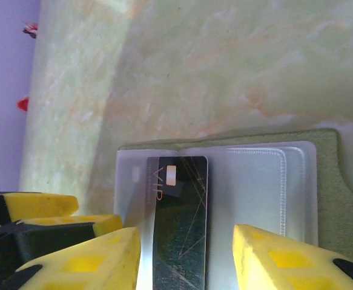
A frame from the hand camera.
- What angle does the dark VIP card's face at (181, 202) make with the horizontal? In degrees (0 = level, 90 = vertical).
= 1 degree
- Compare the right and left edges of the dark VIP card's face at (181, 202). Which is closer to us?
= The right edge
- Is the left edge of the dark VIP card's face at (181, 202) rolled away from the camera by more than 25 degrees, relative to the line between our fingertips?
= Yes
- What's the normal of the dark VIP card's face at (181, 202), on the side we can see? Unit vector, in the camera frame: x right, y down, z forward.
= x=-0.71, y=-0.08, z=-0.70
